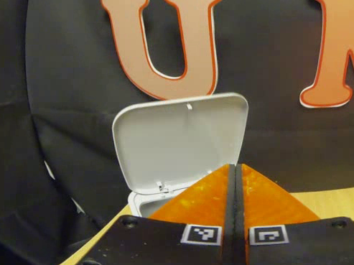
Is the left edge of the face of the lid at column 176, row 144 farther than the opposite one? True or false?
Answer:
False
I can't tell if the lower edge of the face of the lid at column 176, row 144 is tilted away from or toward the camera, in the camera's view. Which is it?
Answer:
Away
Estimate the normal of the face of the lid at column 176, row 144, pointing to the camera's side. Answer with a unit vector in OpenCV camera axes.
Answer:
[0.36, 0.54, -0.76]
